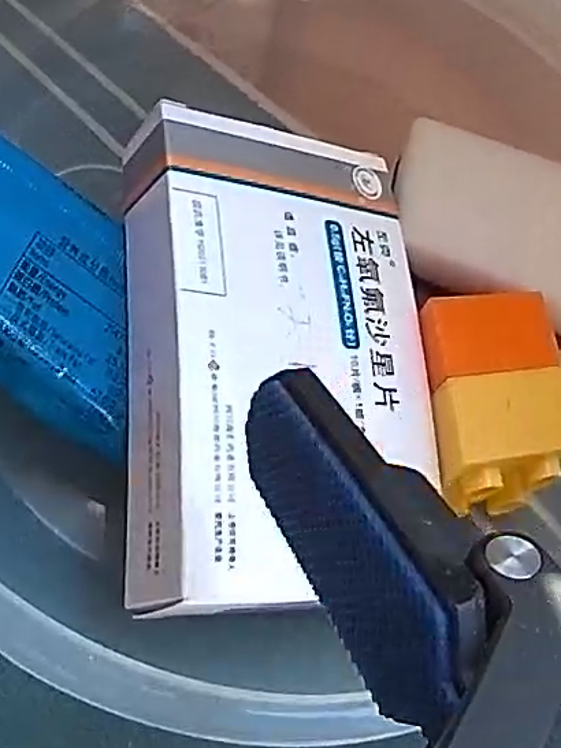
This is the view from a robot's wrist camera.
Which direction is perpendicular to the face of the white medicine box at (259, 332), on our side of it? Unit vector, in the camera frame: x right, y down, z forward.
x=0.55, y=-0.33, z=-0.76
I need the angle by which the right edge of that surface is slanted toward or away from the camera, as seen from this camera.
Away by 35°.
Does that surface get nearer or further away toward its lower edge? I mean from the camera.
Nearer.
